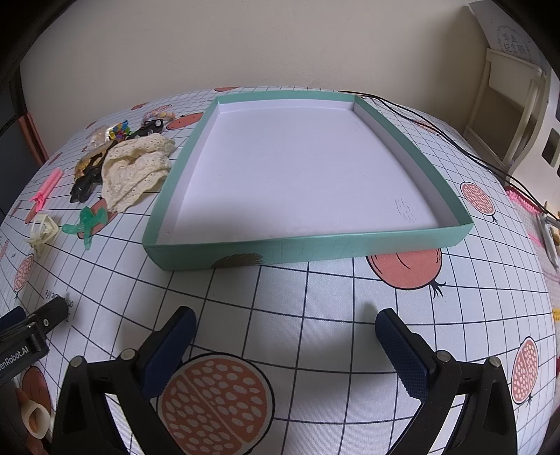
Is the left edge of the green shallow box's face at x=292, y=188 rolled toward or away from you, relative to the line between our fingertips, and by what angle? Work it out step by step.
Normal (right, down, forward): x=-0.01, y=-0.64, z=-0.77
Line between the fingertips: x=1.00, y=0.00, z=-0.02
Result: 0 degrees
